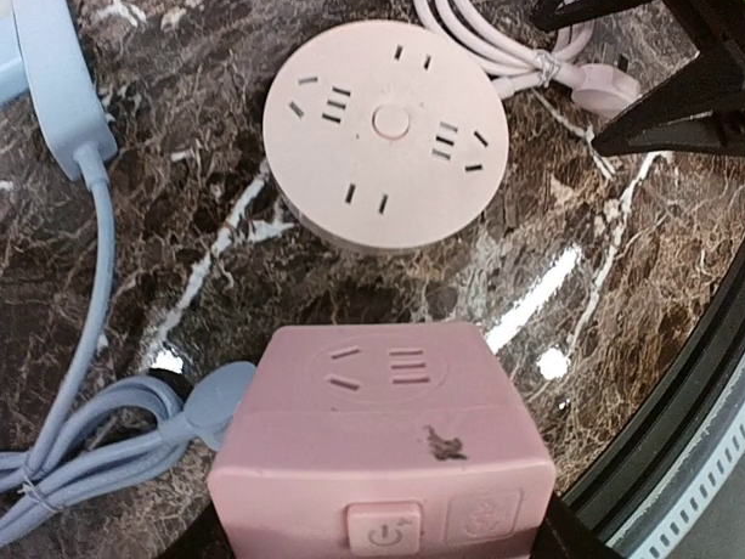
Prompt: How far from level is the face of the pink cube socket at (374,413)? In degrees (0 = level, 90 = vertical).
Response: 70 degrees

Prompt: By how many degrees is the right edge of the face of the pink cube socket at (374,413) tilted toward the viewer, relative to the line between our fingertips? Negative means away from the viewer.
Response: -1

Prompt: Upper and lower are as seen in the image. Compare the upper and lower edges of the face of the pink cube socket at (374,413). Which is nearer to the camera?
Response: The lower edge

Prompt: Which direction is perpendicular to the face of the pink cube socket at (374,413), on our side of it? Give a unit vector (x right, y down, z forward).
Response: (-0.02, -0.95, -0.32)

